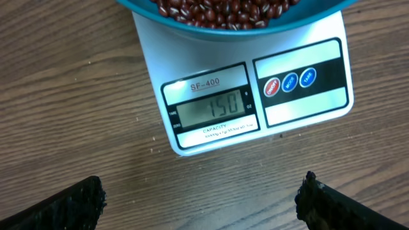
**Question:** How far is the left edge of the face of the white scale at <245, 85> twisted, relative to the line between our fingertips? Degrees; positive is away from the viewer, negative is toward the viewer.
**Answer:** 0

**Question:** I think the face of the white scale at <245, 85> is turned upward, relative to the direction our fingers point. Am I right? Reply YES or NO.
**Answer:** YES

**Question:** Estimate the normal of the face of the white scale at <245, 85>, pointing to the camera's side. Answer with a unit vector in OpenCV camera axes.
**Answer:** x=0.00, y=0.17, z=-0.99

